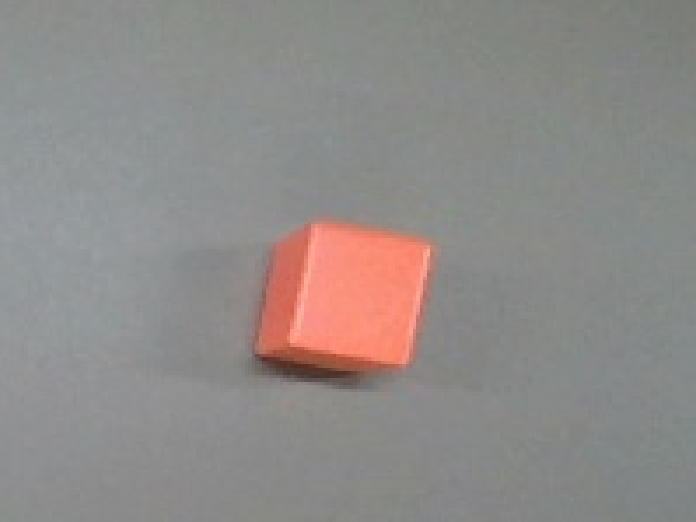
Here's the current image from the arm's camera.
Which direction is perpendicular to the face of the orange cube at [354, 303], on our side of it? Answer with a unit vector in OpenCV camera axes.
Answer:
[0.35, -0.05, -0.93]
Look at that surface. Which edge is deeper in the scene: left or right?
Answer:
Right.
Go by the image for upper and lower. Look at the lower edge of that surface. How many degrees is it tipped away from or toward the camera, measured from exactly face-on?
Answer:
2° toward.
